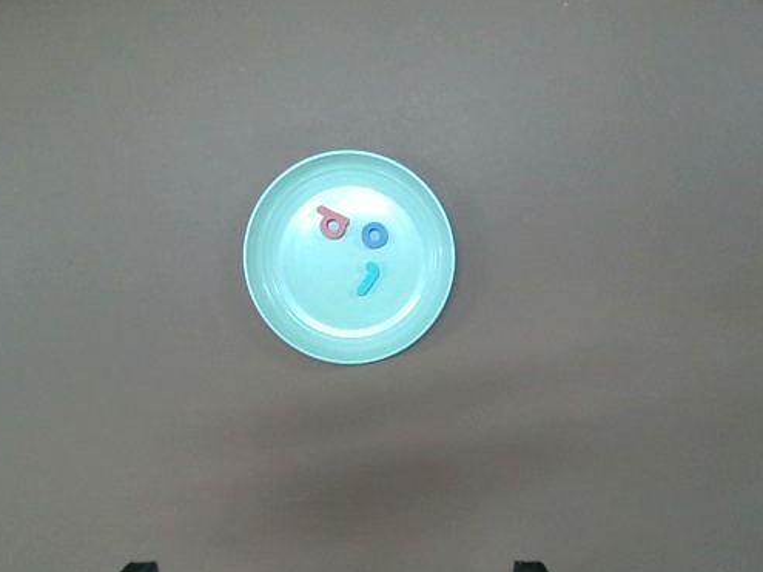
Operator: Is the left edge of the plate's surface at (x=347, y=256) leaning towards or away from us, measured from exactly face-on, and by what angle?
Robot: 4 degrees away from us
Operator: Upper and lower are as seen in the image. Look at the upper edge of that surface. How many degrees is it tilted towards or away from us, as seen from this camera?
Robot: 0 degrees
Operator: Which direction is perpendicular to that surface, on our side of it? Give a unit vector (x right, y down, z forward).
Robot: [-0.01, 0.05, -1.00]
